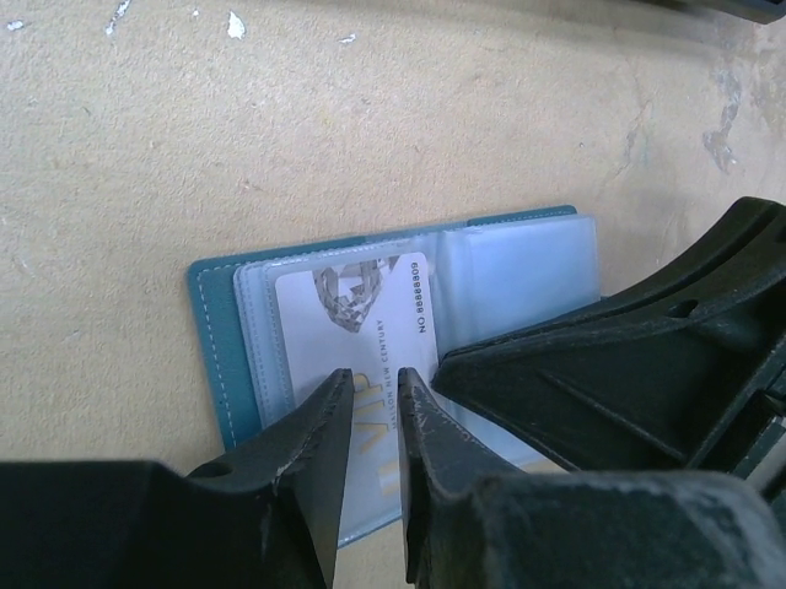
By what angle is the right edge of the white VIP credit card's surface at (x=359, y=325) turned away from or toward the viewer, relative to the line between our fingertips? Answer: Away by 27°
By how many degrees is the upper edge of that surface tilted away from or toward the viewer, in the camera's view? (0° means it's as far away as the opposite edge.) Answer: Toward by 6°
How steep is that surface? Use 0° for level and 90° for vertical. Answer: 2°
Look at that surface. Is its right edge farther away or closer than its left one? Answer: Farther away
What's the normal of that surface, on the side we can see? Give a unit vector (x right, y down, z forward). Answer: (0.46, 0.05, -0.89)
